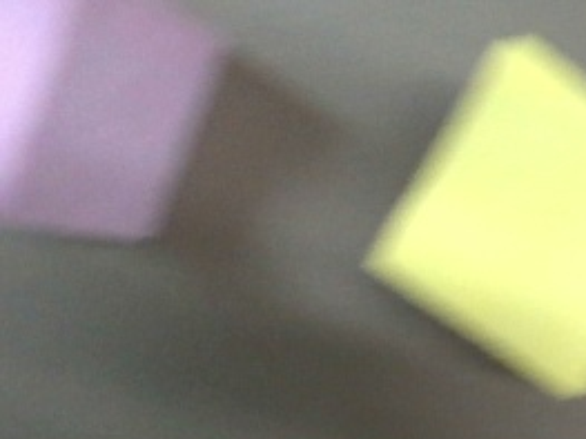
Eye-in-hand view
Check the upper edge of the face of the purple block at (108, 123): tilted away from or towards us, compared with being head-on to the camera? towards us
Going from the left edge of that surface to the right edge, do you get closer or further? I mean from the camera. further
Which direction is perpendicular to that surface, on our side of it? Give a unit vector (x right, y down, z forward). x=0.83, y=0.42, z=-0.37
